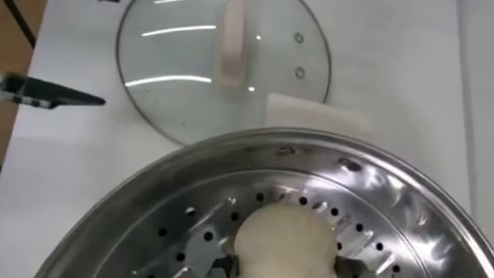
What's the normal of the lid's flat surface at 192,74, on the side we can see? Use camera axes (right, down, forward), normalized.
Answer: x=0.09, y=-0.36, z=-0.93
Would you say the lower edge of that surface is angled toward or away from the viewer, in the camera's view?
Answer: Toward.
